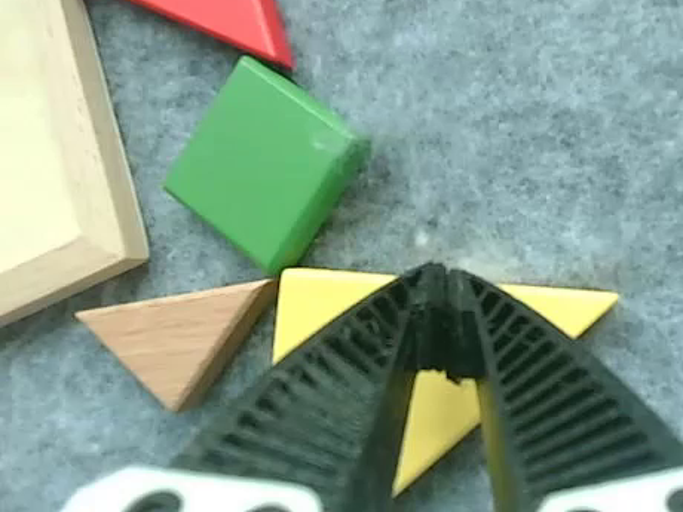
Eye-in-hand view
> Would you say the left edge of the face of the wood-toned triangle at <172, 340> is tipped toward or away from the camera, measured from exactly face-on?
Away from the camera
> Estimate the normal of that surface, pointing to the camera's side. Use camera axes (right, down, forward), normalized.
[-0.42, 0.07, -0.91]
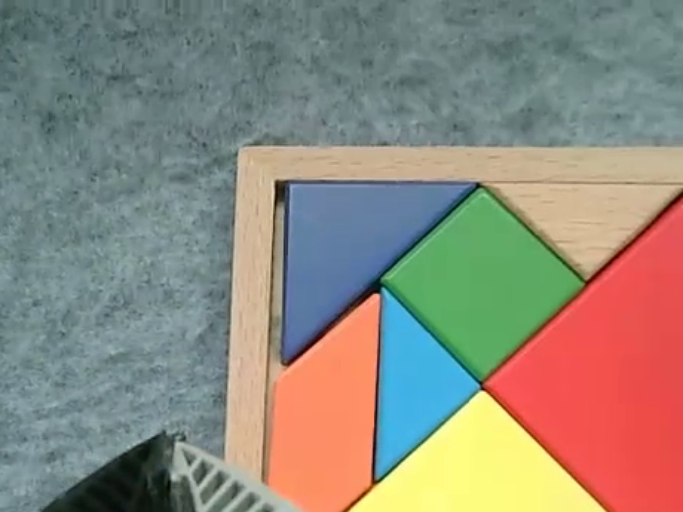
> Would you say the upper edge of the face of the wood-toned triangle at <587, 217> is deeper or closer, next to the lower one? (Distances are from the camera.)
Deeper
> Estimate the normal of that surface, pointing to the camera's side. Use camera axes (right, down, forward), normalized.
[0.09, -0.31, -0.95]
